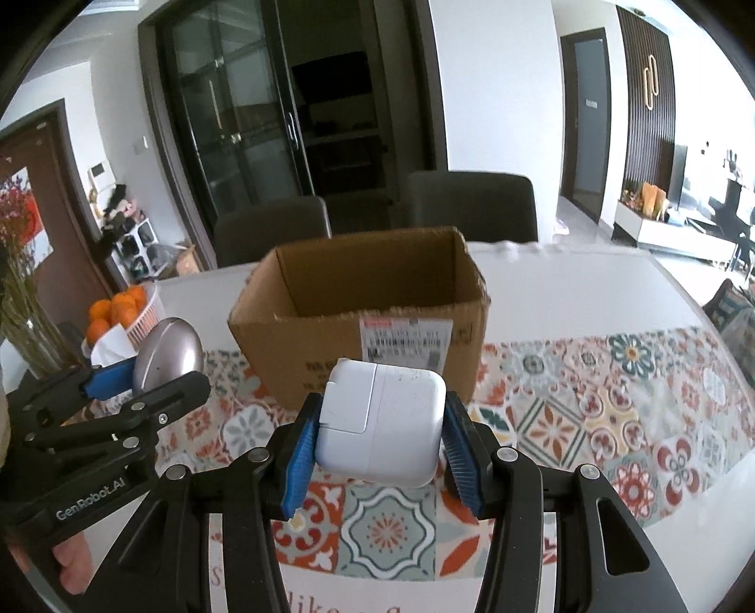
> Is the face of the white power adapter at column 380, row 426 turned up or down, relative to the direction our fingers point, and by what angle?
42° up
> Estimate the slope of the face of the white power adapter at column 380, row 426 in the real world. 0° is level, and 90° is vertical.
21°
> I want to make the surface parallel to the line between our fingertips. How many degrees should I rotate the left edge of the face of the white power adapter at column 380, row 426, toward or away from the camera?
turn it 1° toward the camera
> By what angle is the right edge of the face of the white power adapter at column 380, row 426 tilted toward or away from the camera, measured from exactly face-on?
1° toward the camera
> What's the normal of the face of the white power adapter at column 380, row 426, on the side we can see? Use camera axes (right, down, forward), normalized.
[-0.02, -0.51, -0.86]
